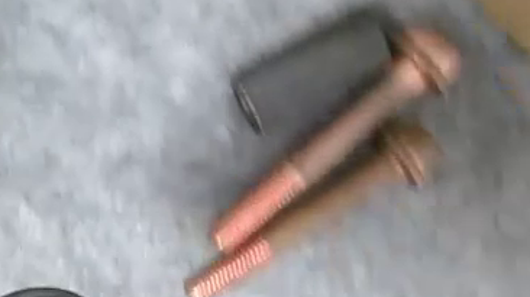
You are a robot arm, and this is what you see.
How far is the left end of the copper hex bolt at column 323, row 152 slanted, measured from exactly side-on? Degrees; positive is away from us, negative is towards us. 0
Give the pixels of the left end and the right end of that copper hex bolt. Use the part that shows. column 215, row 244 and column 450, row 44
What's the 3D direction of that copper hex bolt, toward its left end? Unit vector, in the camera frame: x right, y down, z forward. [-0.74, 0.67, 0.06]
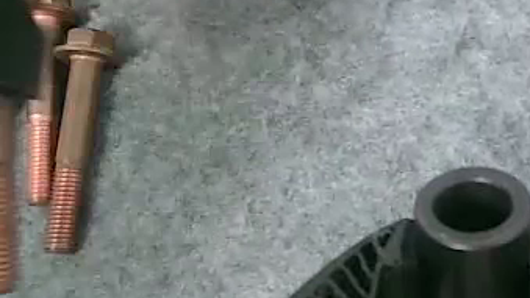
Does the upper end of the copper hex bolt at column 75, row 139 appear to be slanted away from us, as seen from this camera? yes
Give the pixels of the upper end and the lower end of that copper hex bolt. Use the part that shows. column 91, row 29 and column 59, row 252
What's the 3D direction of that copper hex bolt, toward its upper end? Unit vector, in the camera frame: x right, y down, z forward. [0.07, -0.98, 0.18]
